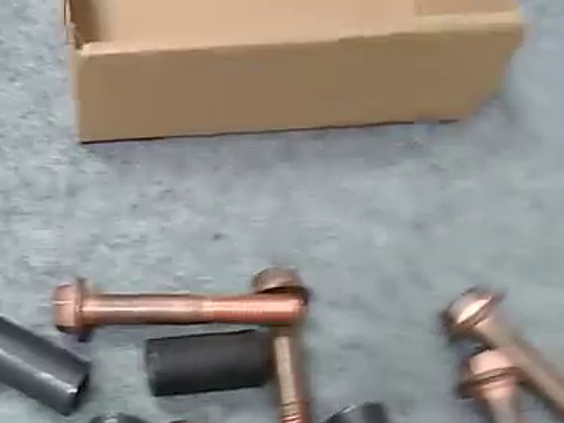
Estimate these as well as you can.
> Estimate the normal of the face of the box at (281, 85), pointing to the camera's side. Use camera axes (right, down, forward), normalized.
x=0.11, y=0.82, z=-0.56
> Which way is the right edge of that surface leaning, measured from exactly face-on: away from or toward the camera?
Away.
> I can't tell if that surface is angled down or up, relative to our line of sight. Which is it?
Down.
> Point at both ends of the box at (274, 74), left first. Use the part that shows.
(66, 78) and (516, 73)
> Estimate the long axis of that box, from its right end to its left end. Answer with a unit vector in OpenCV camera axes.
x=-0.99, y=-0.06, z=-0.11
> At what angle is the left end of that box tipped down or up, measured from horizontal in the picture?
Down by 1°.
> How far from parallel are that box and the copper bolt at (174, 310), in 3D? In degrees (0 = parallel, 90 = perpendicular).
3°.
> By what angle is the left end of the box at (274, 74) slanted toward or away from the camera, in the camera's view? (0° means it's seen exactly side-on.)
Toward by 5°.
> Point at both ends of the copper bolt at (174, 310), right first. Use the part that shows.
(304, 309) and (53, 310)
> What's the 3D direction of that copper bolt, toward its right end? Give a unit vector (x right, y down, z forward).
x=0.99, y=0.01, z=0.11
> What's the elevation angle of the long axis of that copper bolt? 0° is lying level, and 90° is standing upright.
6°.
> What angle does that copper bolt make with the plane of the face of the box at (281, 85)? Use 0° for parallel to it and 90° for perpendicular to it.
3°.
